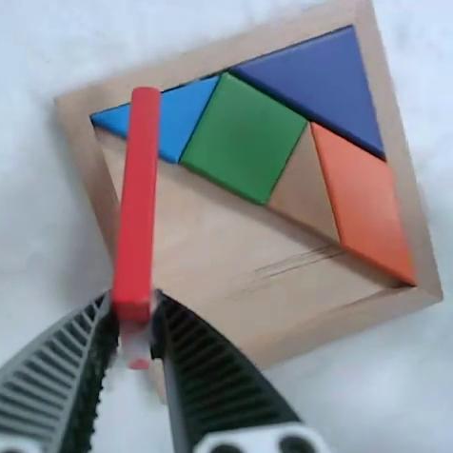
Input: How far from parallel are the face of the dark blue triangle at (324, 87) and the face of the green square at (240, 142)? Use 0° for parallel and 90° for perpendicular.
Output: 5 degrees.
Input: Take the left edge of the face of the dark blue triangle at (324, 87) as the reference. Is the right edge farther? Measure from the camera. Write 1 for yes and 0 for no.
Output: 1
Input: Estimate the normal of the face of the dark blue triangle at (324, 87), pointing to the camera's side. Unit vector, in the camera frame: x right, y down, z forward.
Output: (0.22, 0.26, -0.94)
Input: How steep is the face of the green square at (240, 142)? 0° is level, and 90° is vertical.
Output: 3 degrees.
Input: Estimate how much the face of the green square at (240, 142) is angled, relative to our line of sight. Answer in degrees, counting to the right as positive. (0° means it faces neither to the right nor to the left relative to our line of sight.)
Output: 16
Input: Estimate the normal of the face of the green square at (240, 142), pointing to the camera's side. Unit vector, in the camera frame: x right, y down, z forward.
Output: (0.25, 0.19, -0.95)
